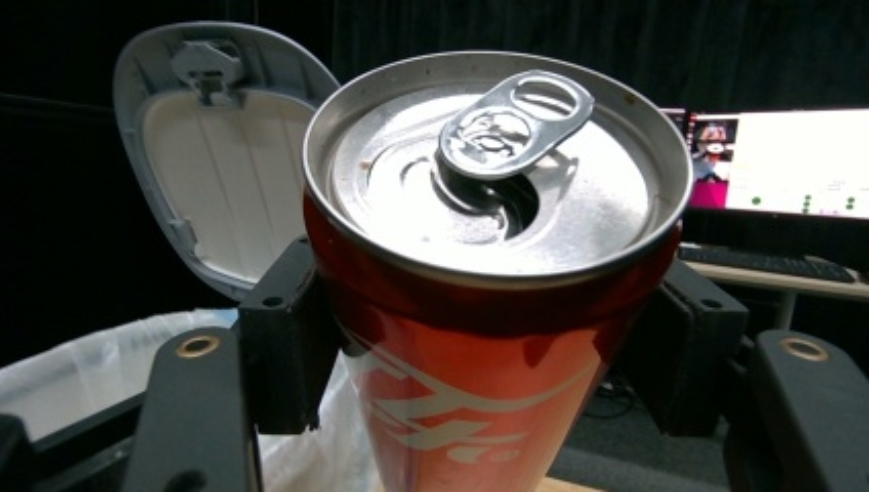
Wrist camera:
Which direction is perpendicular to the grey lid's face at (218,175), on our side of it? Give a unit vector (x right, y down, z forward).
[-0.25, 0.52, -0.82]
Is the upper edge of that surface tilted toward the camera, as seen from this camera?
yes
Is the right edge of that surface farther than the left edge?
no
